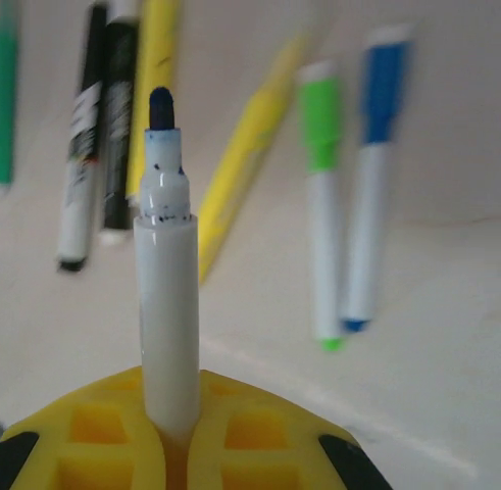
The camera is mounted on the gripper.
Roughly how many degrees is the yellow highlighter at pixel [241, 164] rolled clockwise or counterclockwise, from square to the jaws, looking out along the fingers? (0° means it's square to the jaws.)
CW by 21 degrees.
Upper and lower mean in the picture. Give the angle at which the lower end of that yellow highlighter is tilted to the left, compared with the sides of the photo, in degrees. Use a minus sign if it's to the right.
23
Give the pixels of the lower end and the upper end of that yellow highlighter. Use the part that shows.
[192, 278] and [297, 32]
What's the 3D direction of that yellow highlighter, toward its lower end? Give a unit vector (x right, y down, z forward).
x=-0.41, y=0.89, z=0.20
